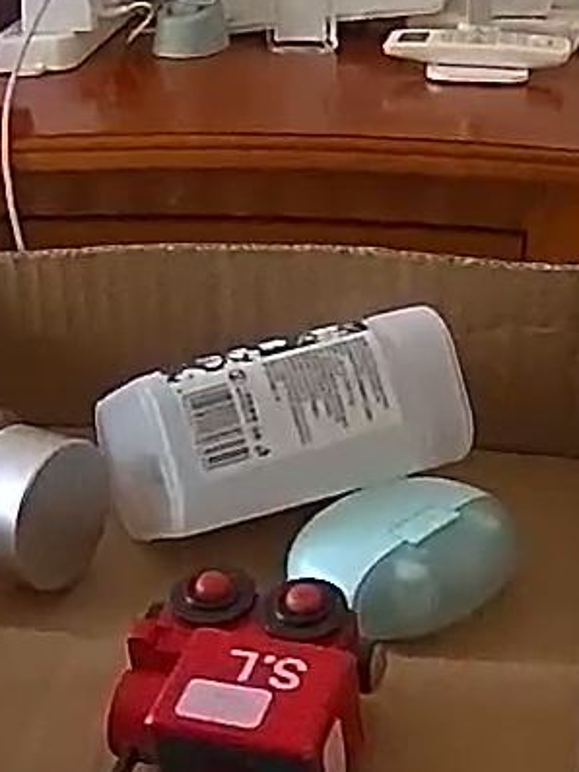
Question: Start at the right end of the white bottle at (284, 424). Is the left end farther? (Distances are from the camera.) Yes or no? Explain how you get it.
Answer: Ends: left (108, 476); right (462, 376)
Axis, right to left (right, down, forward): [-0.92, 0.25, -0.30]
Result: no

